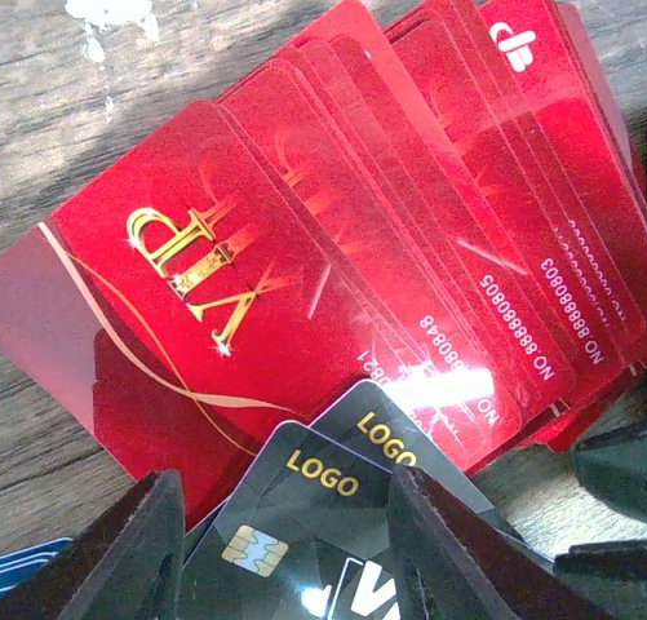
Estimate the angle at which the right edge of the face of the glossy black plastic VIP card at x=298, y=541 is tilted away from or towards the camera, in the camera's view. away by 12 degrees
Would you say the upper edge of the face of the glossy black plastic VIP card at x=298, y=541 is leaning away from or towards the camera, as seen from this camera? towards
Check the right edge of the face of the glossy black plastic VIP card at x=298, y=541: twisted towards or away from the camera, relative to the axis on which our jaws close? away
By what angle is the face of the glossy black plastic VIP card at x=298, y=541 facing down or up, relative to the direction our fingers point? up by 13 degrees
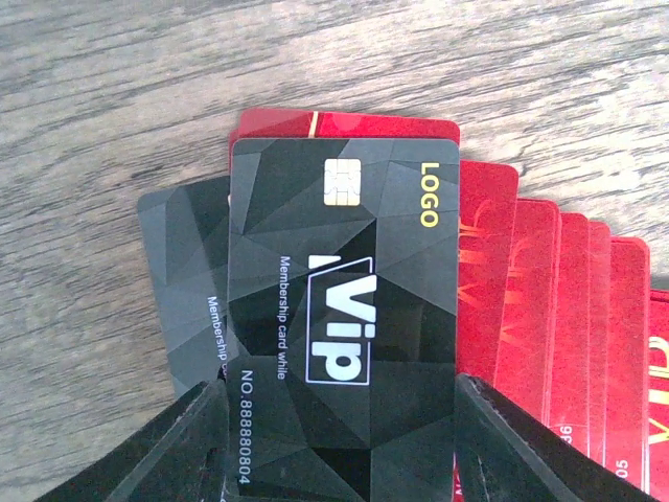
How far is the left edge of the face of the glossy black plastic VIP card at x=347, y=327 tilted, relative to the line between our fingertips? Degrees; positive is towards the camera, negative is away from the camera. 0
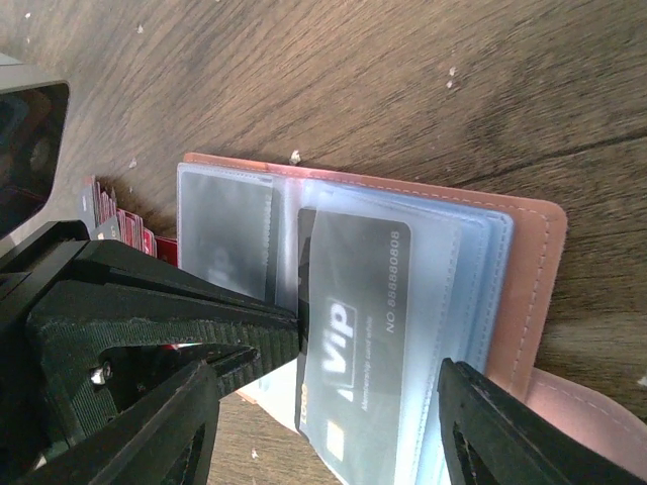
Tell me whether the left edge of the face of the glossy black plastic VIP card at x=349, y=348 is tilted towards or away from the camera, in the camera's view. away
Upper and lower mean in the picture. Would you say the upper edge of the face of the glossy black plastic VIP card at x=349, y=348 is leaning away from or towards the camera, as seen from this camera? towards
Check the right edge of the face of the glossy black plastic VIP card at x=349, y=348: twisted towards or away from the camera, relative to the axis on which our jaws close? towards
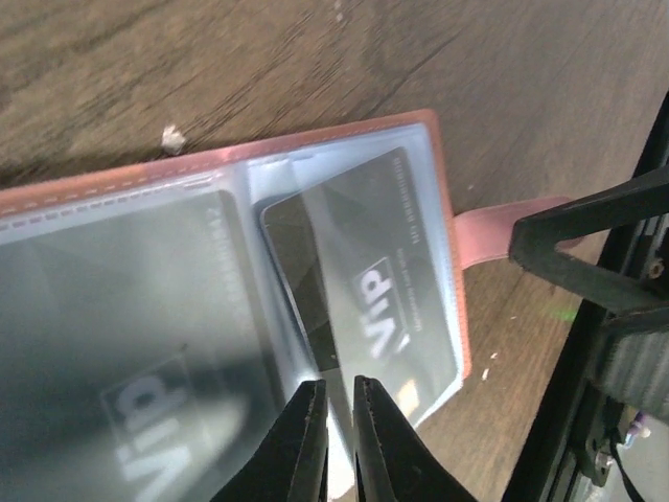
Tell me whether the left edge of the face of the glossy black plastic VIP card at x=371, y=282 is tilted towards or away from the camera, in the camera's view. towards
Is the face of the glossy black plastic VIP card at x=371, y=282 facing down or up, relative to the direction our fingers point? up
